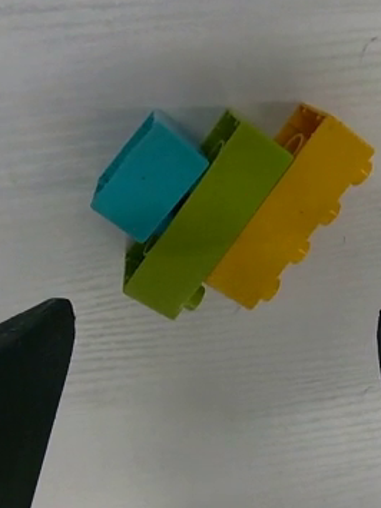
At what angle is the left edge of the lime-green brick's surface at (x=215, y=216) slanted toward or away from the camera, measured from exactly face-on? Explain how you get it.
Normal (right, down, forward): (0.08, 0.33, -0.94)
Result: toward the camera by 7 degrees

